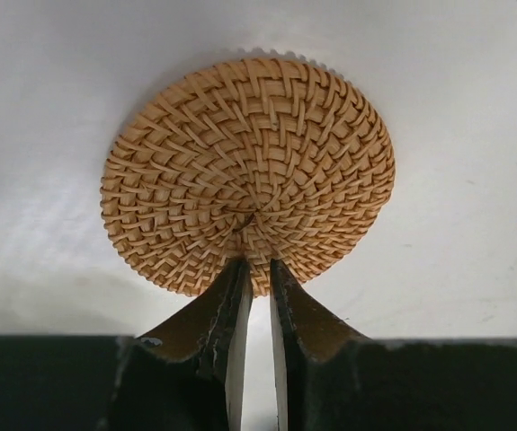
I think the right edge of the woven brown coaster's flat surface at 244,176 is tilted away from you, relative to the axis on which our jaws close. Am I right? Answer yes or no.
Yes.

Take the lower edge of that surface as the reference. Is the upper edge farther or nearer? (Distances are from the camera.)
Nearer.

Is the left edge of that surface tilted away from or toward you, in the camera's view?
Toward.

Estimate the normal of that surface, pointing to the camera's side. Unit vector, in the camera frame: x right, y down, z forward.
x=0.18, y=0.61, z=-0.78

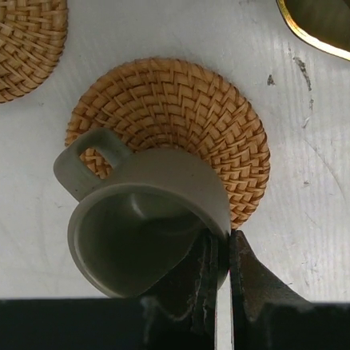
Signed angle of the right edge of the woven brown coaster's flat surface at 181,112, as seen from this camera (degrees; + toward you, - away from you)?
6

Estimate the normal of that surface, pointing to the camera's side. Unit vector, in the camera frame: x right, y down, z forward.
x=-0.12, y=0.38, z=-0.92

